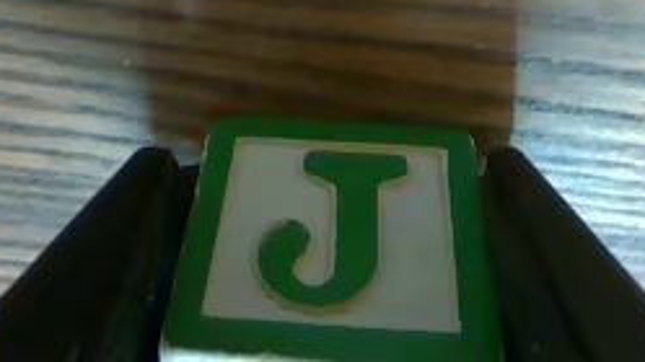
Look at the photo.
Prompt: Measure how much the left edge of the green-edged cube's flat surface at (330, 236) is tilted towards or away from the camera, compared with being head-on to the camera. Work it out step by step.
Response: Normal (right, down, forward): (0.01, -0.61, -0.79)
Result: towards by 1 deg

